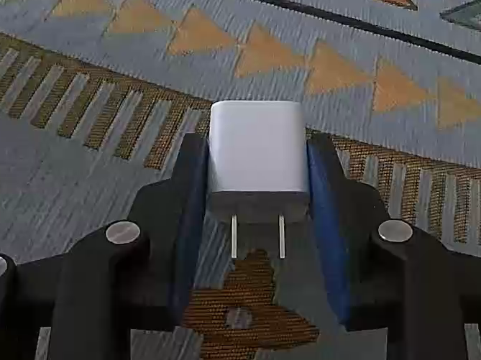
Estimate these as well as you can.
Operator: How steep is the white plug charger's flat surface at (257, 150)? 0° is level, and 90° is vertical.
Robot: 6 degrees
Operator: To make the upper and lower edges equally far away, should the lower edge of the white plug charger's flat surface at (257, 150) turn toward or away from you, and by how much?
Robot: Turn it 28 degrees away from me
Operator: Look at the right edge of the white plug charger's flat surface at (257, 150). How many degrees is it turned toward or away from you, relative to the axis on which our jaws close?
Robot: 2 degrees away from me
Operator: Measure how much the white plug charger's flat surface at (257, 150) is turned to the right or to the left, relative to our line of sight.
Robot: 3 degrees to the right
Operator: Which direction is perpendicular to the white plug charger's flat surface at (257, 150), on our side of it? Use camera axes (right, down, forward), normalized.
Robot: [0.01, -0.41, -0.91]
